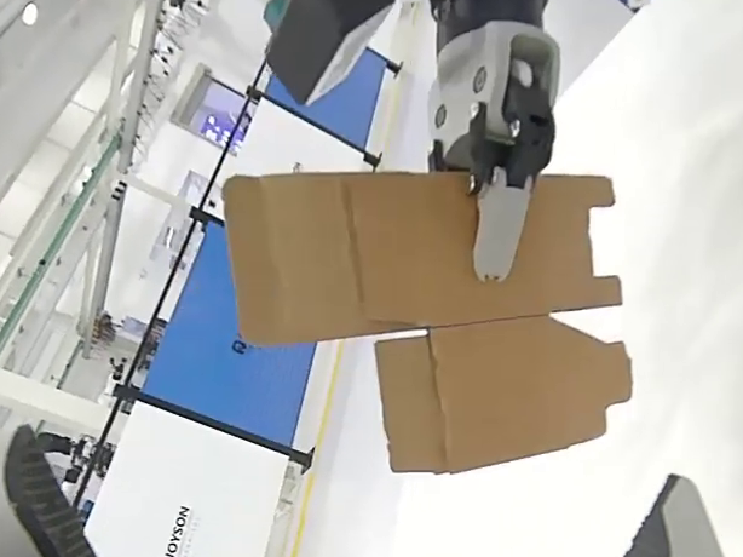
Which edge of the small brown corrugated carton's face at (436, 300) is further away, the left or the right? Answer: right
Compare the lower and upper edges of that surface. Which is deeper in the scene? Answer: upper
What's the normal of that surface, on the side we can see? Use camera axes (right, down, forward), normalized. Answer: (0.40, -0.23, -0.89)
